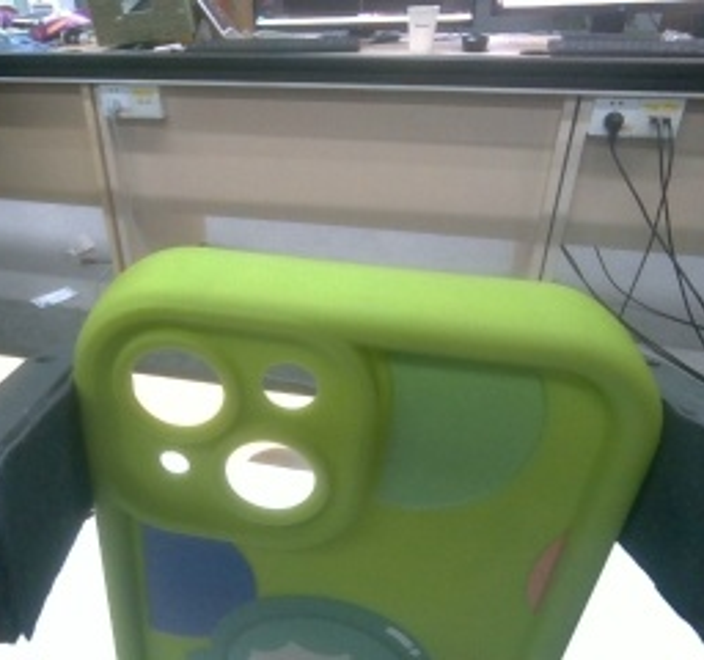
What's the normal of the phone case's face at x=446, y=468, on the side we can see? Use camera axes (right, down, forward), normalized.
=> x=0.00, y=0.36, z=-0.93
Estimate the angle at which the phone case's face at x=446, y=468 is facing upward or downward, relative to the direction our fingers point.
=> Downward by 4 degrees.
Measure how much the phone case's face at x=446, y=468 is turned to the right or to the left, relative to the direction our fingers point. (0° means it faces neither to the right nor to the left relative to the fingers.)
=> To the left by 7 degrees.
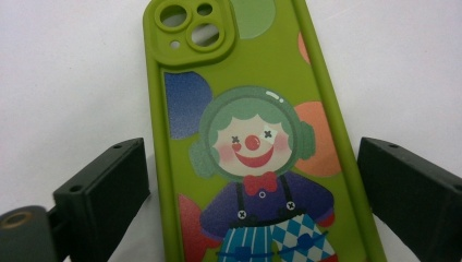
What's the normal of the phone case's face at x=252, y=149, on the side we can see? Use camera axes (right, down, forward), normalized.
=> x=-0.03, y=-0.23, z=-0.97
